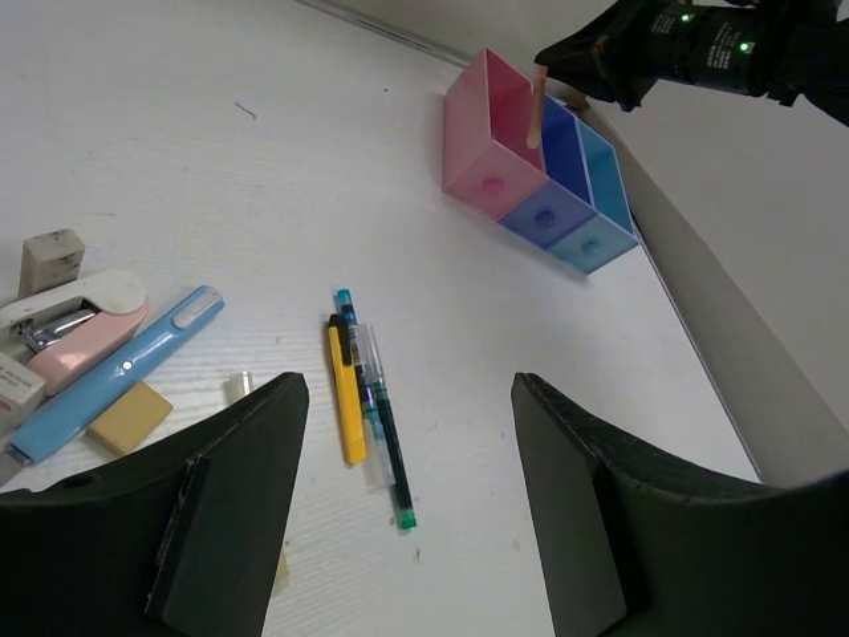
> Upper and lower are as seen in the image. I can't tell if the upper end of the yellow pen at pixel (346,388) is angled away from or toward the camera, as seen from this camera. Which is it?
away
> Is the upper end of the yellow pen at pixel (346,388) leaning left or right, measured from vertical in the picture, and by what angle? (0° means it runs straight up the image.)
9° left
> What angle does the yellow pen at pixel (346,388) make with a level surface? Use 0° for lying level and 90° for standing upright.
3°
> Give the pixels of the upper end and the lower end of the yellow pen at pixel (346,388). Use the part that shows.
(335,314) and (358,463)
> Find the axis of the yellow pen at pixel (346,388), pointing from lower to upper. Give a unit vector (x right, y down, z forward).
x=-0.20, y=-0.92, z=0.35
